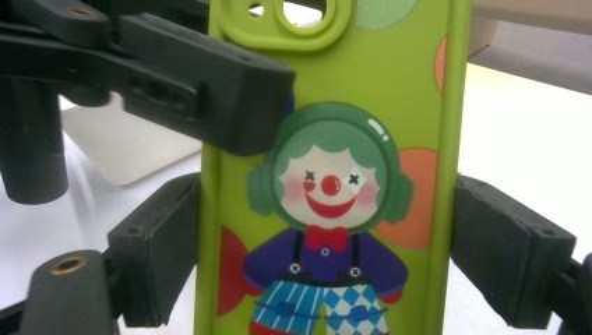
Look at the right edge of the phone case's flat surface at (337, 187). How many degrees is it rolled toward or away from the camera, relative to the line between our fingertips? toward the camera by 3°
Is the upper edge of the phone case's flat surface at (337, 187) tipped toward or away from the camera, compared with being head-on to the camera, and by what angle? toward the camera by 7°
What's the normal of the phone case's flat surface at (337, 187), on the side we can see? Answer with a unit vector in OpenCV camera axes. (-0.04, 0.05, -1.00)
